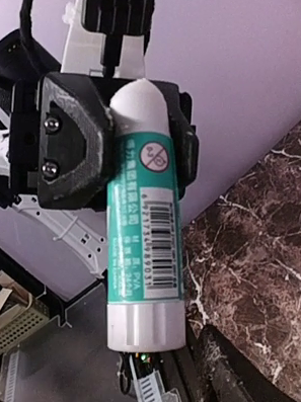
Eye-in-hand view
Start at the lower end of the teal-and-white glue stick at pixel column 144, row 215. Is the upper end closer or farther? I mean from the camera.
Farther.
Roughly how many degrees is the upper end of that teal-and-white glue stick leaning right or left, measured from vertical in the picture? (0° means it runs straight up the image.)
0°.
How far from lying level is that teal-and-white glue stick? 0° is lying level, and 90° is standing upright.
32°.
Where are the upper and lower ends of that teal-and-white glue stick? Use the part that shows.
column 142, row 79 and column 141, row 352
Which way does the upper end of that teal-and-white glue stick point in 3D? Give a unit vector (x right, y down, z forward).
(-0.01, -0.97, 0.26)
